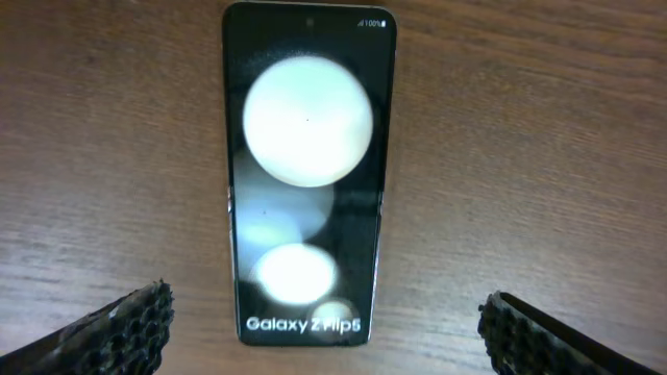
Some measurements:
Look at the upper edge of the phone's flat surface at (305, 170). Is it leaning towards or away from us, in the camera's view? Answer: towards
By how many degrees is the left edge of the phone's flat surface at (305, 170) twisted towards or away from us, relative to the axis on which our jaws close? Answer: towards by 2°
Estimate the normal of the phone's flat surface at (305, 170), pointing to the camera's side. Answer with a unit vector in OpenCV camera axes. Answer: x=0.02, y=0.28, z=-0.96
